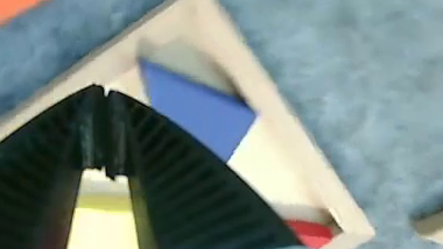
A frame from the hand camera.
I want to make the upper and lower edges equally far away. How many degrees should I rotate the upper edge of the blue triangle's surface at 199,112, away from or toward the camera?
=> Turn it away from the camera by 28 degrees
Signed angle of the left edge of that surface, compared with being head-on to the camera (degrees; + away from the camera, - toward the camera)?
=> -10
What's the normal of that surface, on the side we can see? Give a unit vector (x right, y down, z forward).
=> x=0.18, y=0.48, z=-0.86
